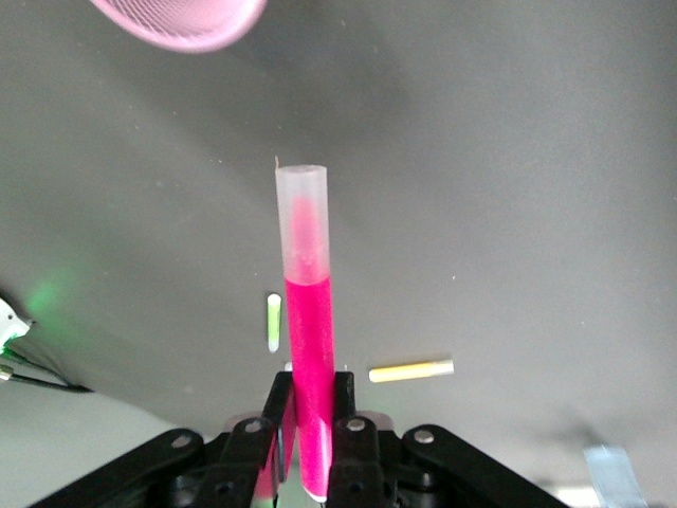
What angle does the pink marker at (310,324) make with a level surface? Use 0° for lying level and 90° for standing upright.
34 degrees

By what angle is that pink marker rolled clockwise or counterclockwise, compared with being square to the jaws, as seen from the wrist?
1 degree CCW

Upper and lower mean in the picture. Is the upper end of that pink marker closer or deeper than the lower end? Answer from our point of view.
closer

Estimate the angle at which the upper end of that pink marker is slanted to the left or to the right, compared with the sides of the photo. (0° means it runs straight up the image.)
3 degrees left

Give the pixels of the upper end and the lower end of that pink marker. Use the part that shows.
(301,167) and (321,501)

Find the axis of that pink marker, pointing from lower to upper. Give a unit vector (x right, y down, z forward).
(-0.04, -0.97, -0.25)

